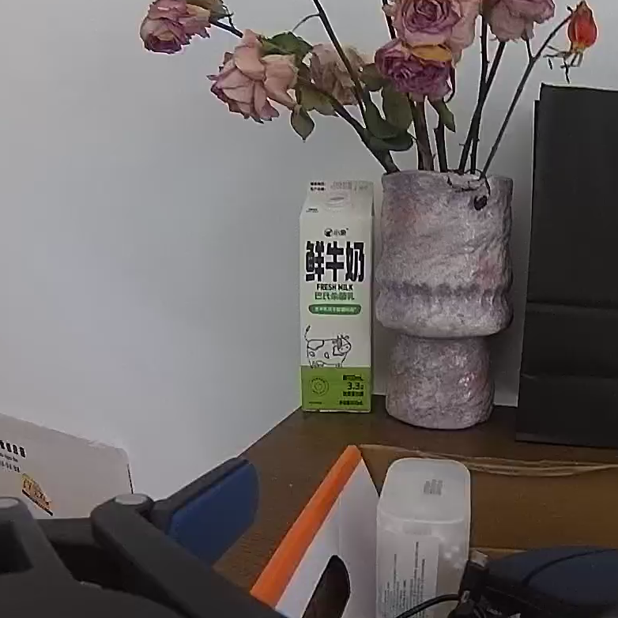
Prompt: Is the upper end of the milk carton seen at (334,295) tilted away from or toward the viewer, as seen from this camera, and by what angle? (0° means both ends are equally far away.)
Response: Toward the viewer by 8 degrees

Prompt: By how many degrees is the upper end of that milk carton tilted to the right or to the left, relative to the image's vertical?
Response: To the right by 1 degree

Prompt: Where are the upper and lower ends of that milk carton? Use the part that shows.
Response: (338,180) and (333,411)

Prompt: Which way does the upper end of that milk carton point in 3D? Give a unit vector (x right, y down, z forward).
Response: (0.01, -0.99, -0.15)

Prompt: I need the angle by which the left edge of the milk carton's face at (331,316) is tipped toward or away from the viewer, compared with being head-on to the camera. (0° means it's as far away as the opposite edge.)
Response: Away from the viewer by 8 degrees

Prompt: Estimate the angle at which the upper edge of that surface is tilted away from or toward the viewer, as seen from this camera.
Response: Toward the viewer by 10 degrees

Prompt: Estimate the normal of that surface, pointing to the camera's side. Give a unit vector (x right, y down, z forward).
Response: (-0.17, 0.15, -0.97)

